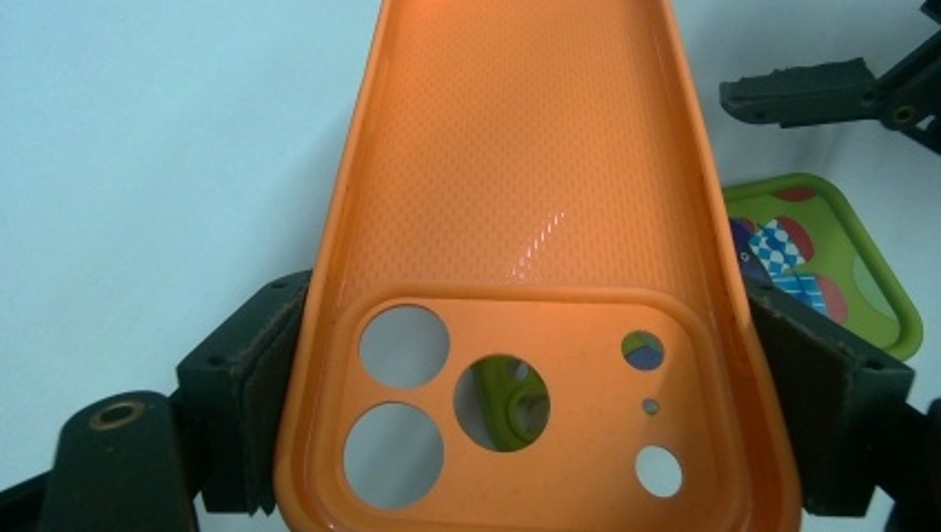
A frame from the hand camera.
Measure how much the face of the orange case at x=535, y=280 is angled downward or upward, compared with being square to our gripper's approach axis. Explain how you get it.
Normal (right, down, forward): (-0.01, -0.46, -0.89)
Fingers: (0.00, -0.30, 0.95)
Result: 45° up

